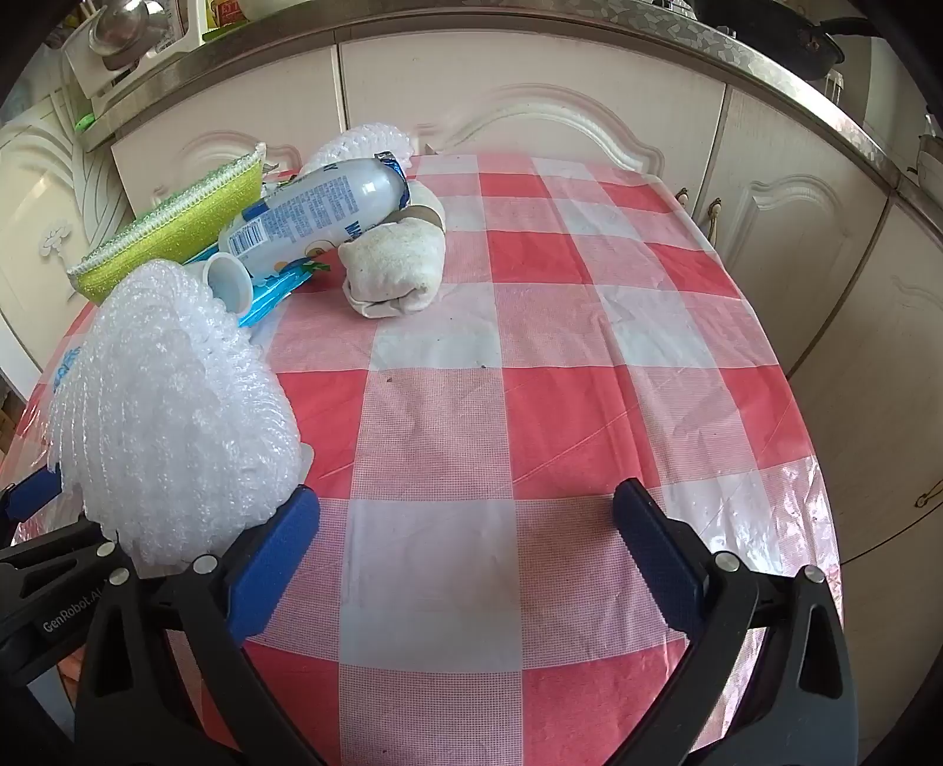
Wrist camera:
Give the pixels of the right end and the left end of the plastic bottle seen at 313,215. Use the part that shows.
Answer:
404,176 and 227,264
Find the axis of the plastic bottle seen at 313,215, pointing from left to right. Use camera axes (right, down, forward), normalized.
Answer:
(0.89, -0.44, 0.13)
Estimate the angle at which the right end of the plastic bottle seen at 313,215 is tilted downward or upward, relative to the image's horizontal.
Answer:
Up by 27 deg
